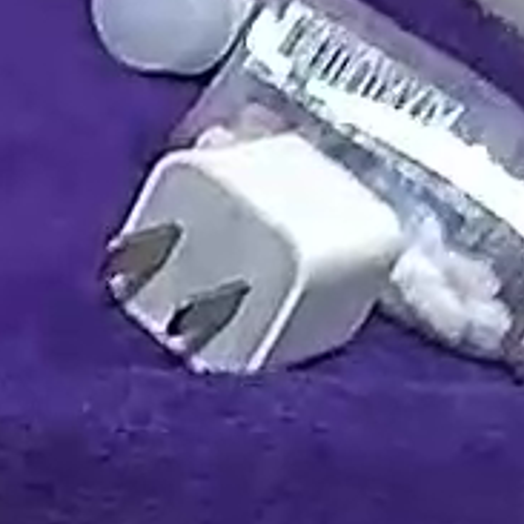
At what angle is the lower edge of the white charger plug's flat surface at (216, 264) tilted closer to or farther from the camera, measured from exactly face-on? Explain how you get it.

Normal (right, down, forward): x=-0.42, y=0.09, z=-0.90
Result: 6 degrees farther from the camera

